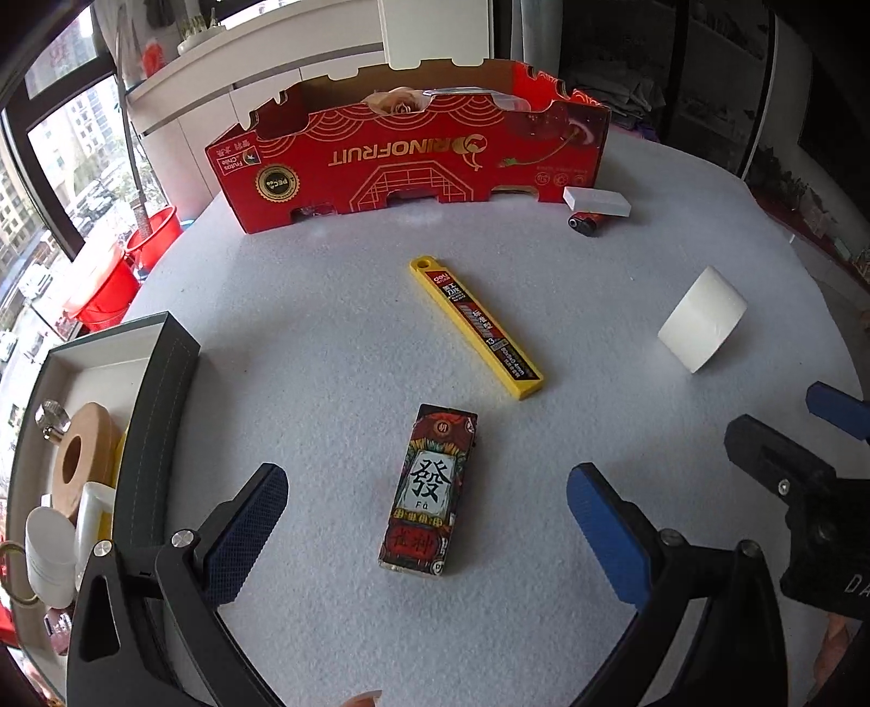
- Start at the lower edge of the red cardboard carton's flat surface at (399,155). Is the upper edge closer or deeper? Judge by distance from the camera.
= closer
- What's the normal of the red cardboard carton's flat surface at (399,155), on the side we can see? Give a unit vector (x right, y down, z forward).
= (0.06, 0.85, -0.53)
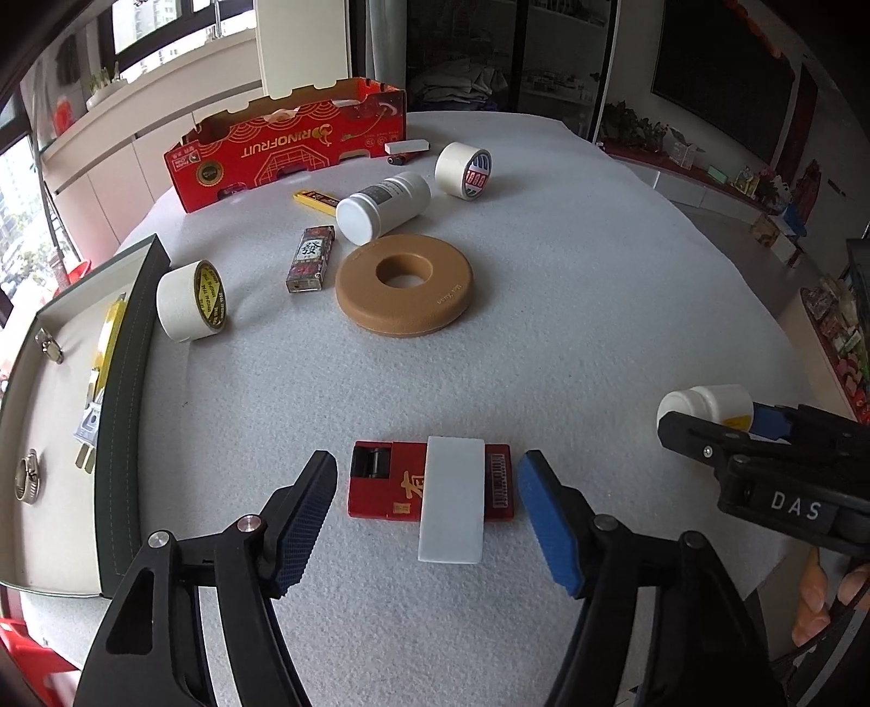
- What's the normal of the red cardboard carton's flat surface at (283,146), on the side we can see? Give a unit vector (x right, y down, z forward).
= (0.38, 0.77, -0.52)
